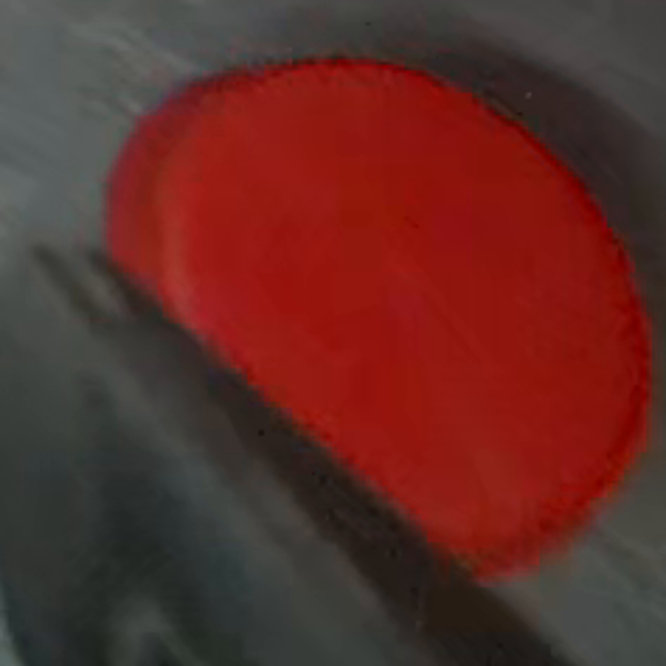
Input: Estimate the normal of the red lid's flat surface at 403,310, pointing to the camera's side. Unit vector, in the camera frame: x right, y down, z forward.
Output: x=0.21, y=-0.10, z=-0.97
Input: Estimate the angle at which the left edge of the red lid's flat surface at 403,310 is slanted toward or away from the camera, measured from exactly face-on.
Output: 14° toward
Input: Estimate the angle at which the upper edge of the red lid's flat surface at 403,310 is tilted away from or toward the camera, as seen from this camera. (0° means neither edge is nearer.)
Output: 7° away
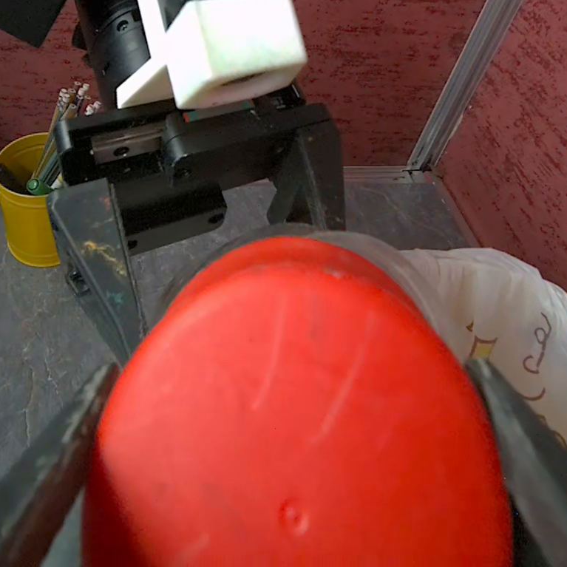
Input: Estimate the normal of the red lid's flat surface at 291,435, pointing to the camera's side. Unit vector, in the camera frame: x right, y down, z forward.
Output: x=-0.05, y=-0.12, z=-0.99
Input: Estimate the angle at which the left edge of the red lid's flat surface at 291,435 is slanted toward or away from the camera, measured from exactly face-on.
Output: 2° away
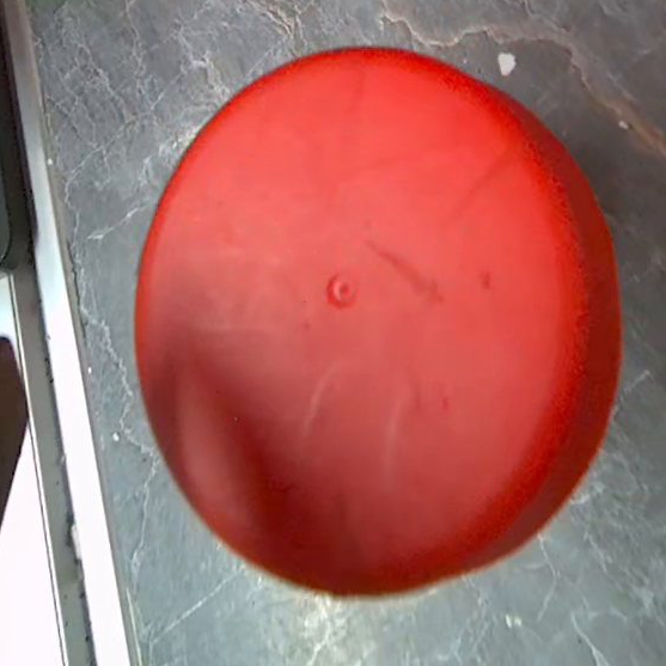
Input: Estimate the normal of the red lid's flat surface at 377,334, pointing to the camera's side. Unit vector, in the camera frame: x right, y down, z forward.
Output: x=-0.29, y=0.04, z=-0.96
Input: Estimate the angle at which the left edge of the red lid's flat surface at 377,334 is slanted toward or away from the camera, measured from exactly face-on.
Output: 14° away
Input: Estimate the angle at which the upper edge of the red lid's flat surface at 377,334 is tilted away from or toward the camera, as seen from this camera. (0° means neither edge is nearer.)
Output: 3° toward
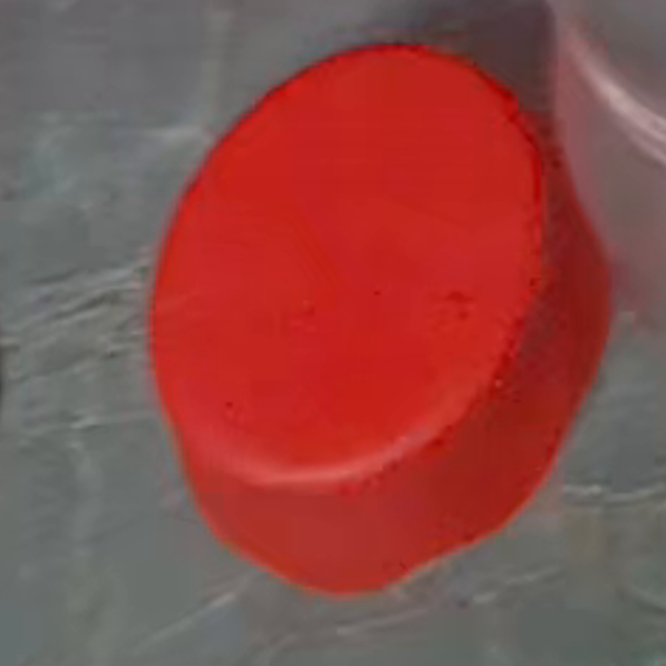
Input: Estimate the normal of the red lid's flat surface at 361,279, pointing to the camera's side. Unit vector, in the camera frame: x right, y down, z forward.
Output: x=-0.28, y=-0.33, z=-0.90
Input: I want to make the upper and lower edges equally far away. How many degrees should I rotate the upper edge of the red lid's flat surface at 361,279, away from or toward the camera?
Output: turn it 21° toward the camera
